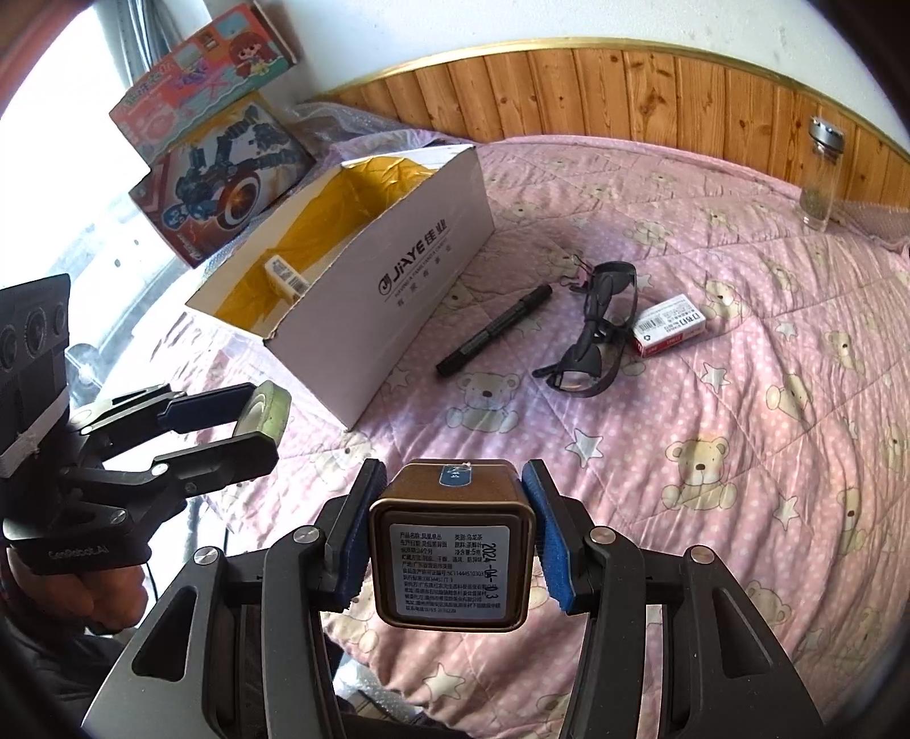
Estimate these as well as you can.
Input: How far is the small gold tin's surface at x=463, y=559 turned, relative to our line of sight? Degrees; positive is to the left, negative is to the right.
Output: 1
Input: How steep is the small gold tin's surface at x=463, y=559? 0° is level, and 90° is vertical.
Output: 33°
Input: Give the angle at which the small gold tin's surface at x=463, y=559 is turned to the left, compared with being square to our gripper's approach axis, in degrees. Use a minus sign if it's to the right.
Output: 3
